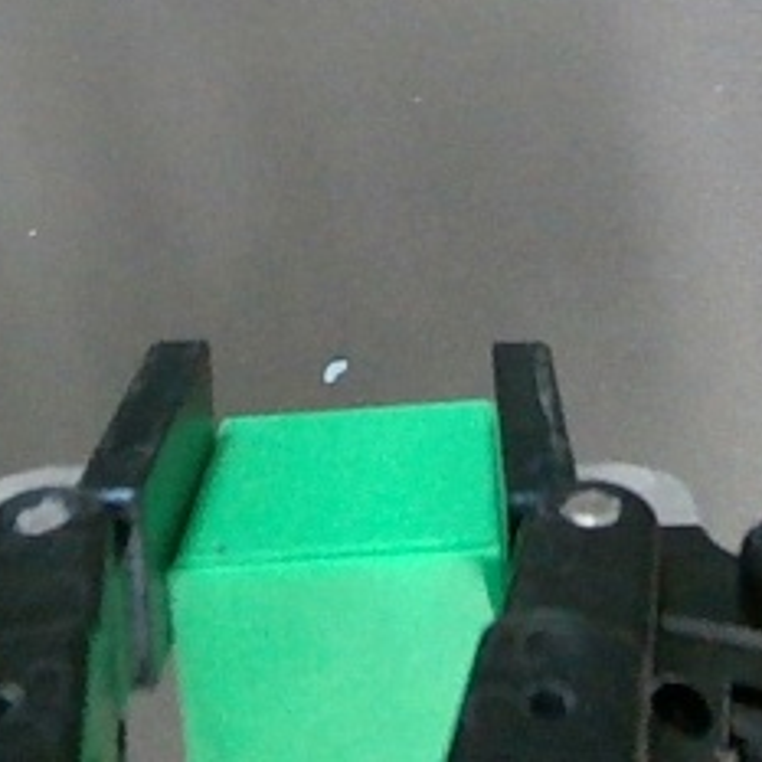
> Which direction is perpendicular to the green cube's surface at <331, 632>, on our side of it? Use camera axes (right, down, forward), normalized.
[-0.03, 0.41, -0.91]
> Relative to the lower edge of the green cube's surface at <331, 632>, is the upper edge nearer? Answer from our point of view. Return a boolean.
True
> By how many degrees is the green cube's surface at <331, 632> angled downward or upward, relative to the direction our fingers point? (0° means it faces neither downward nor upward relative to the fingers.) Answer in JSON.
{"direction": "down", "degrees": 2}
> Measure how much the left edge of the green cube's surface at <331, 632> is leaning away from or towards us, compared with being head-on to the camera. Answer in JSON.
{"direction": "away", "degrees": 4}
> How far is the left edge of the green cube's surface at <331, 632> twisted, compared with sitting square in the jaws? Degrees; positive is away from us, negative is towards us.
-1
